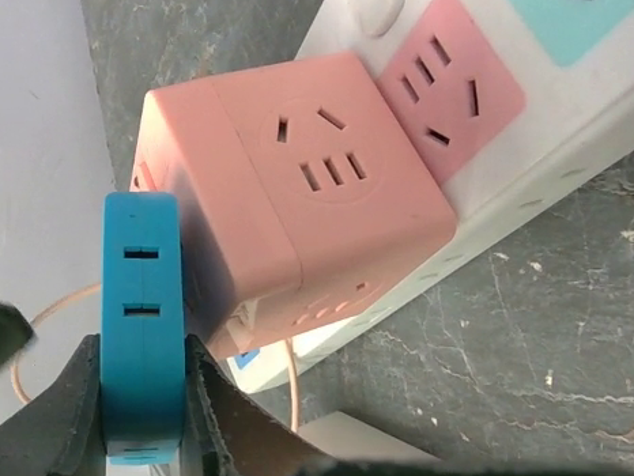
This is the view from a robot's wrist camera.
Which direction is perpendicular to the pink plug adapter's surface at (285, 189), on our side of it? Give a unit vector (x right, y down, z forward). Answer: [0.38, -0.42, -0.82]
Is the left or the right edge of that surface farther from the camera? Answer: Right
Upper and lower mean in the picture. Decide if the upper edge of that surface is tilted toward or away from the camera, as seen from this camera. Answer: Away
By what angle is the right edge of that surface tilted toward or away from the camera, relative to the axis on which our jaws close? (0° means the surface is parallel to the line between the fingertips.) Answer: Away by 8 deg
